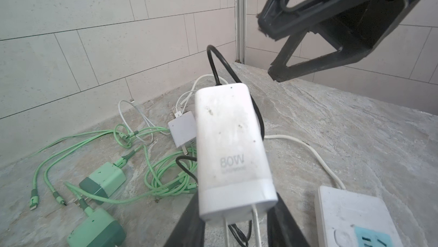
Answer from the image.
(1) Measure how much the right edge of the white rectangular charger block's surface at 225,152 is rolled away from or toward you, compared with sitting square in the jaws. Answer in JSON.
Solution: {"direction": "toward", "degrees": 5}
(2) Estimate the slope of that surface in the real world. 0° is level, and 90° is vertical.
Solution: 26°
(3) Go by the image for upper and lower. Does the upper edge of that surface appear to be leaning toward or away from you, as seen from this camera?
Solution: away
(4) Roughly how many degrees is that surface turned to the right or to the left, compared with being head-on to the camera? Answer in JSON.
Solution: {"direction": "left", "degrees": 8}
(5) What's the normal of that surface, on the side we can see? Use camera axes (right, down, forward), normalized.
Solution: (-0.16, -0.46, -0.87)
